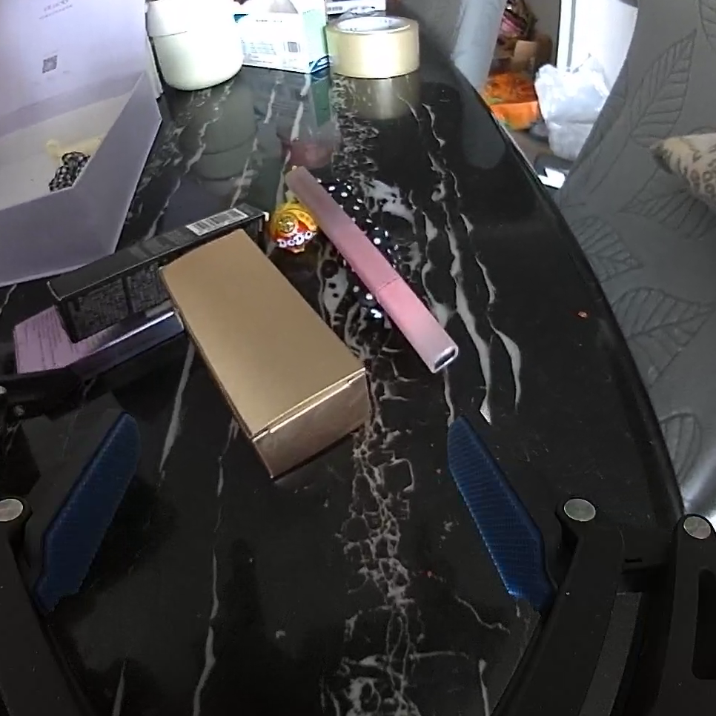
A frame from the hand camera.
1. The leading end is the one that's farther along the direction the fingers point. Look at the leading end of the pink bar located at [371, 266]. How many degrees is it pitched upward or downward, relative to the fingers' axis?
upward by 35°
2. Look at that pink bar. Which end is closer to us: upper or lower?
the lower end
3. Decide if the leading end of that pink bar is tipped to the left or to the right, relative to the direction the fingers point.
to the left
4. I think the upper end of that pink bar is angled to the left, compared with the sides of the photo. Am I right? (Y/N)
Y
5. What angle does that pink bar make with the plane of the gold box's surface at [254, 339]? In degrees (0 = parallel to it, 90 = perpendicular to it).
8°
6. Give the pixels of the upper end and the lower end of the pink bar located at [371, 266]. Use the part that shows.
[292, 169] and [447, 365]
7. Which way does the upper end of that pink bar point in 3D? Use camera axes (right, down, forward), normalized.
(-0.50, -0.76, 0.41)
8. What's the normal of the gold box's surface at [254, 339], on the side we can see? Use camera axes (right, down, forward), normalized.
(-0.06, -0.58, -0.81)
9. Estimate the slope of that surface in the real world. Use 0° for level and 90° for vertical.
2°
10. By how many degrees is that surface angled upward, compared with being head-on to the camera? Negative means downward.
39
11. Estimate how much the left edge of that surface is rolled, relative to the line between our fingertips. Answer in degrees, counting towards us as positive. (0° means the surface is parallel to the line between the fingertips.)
-10
